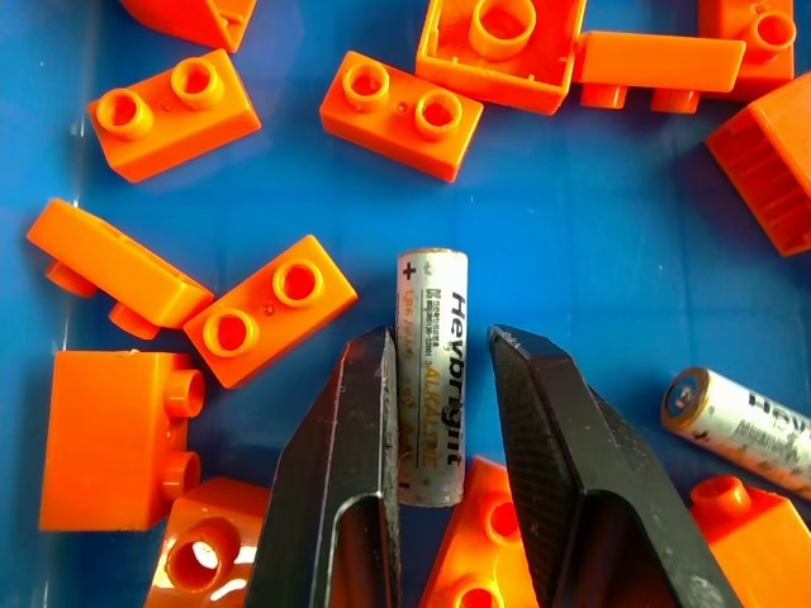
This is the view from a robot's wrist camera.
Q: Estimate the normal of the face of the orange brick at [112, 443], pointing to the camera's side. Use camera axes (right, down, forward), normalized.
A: [0.03, -0.10, -0.99]
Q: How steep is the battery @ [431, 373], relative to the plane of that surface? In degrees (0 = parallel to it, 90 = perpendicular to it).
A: 8°
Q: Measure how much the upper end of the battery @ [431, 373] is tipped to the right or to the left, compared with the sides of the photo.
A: Left by 1°
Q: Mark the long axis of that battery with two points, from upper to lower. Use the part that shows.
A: [427, 248] and [434, 506]
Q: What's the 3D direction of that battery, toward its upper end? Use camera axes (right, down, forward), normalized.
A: [-0.01, -0.97, 0.24]
